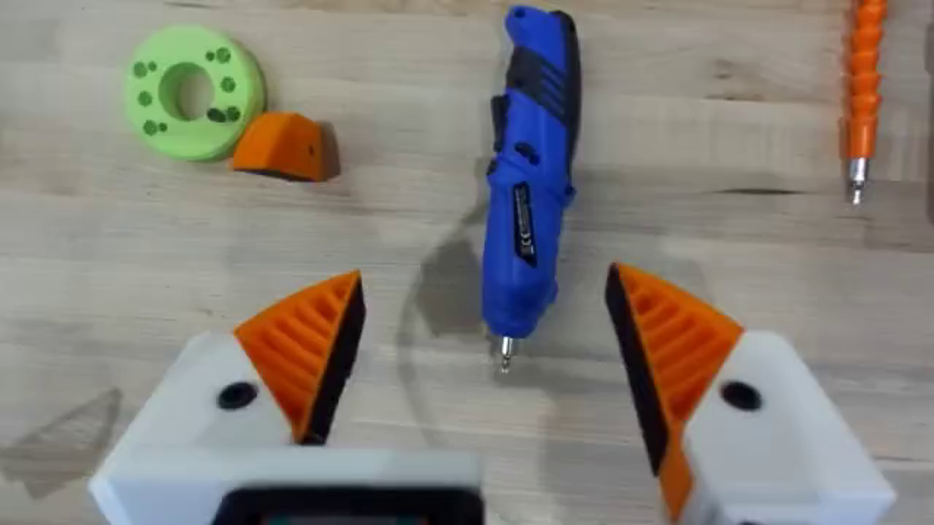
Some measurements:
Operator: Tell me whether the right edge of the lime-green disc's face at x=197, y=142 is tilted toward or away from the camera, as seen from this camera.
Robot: toward the camera
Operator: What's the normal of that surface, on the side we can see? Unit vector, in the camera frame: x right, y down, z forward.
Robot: x=-0.07, y=0.07, z=-1.00
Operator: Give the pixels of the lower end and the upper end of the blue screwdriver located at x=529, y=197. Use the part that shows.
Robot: x=505, y=372 and x=555, y=8
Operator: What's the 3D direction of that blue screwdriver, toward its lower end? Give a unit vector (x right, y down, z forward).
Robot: x=-0.13, y=0.99, z=0.03
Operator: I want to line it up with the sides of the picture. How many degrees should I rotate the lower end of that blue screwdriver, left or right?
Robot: turn it right by 8°
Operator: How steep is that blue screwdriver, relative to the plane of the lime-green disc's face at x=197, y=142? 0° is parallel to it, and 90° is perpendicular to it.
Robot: 3°
